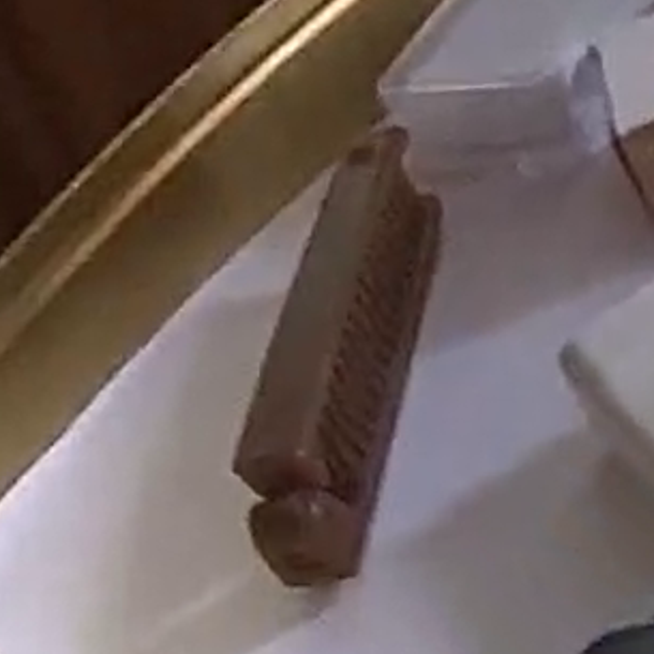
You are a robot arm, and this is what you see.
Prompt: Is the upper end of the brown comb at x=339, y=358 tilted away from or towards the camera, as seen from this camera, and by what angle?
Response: 44 degrees away

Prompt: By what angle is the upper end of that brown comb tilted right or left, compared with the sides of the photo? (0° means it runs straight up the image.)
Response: 14 degrees right

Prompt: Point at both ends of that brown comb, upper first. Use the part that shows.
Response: x=404, y=134 and x=294, y=586

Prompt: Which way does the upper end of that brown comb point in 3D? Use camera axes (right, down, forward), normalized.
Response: x=0.23, y=-0.69, z=0.69

